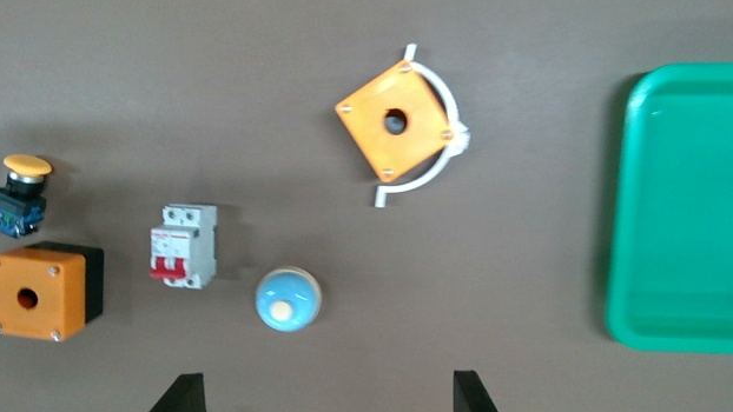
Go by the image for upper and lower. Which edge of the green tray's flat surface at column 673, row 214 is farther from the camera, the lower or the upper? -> The lower edge.
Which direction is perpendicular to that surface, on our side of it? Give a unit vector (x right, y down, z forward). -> (-0.05, 0.15, -0.99)
